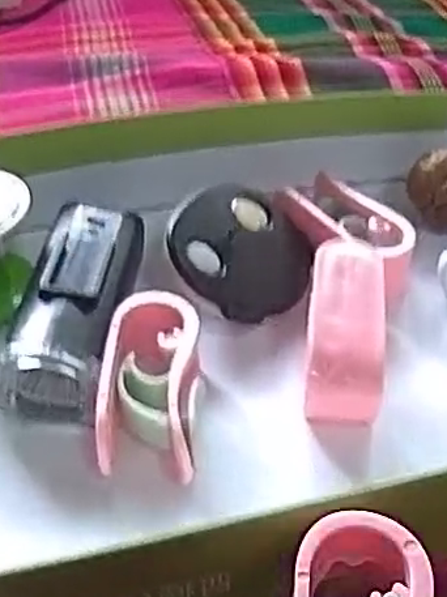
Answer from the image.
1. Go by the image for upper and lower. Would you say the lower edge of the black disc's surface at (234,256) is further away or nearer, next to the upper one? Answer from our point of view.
Nearer.
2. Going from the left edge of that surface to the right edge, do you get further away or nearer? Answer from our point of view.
Further away.
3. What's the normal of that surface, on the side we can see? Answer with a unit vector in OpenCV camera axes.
x=0.39, y=-0.55, z=-0.74
